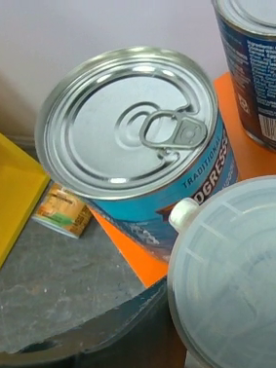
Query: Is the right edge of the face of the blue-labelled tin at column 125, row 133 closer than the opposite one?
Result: Yes.
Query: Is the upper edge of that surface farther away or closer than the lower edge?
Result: Farther away.
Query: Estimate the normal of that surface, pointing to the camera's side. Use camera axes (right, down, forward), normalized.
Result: x=-0.36, y=-0.46, z=-0.81
